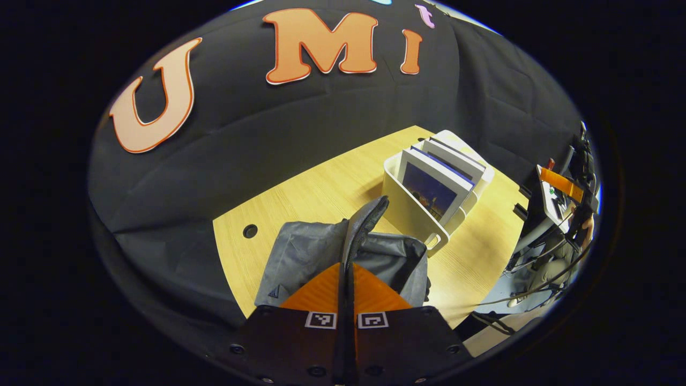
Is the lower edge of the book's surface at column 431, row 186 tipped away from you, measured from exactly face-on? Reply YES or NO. YES
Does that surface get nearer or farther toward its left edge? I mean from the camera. Farther
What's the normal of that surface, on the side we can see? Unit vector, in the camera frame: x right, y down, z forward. [-0.84, 0.43, -0.33]
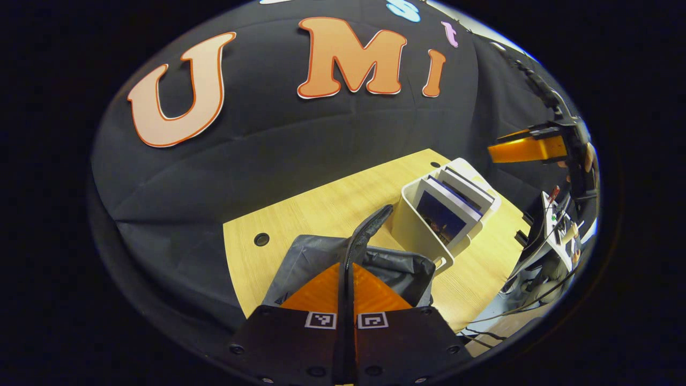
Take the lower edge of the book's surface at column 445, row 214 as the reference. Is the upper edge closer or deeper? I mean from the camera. Closer
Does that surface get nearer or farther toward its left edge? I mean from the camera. Farther
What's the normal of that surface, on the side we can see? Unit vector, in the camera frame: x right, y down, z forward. [-0.89, 0.32, -0.32]
